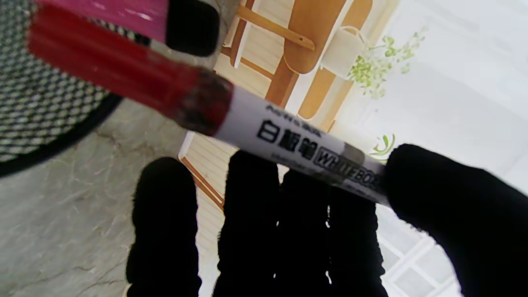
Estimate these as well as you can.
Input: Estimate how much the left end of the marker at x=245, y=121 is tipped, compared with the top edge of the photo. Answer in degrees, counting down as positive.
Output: -24
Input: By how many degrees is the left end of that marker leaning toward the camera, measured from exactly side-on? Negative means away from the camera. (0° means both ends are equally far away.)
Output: 27
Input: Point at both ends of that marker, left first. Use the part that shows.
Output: x=30, y=25 and x=395, y=189
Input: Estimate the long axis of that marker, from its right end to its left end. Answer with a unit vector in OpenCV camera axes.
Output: (-0.85, -0.34, -0.41)
